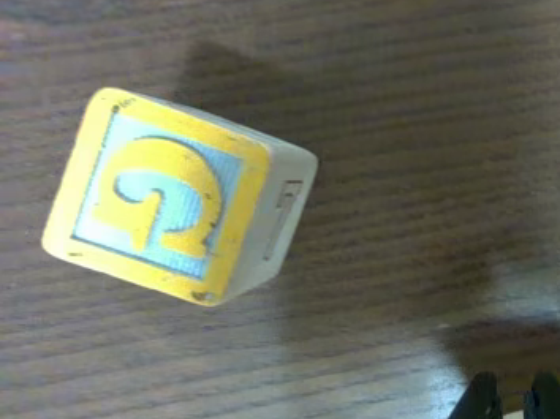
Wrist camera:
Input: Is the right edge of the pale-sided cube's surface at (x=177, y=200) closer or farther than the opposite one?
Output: closer
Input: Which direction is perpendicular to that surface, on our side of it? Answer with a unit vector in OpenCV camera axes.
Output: [-0.31, 0.06, -0.95]
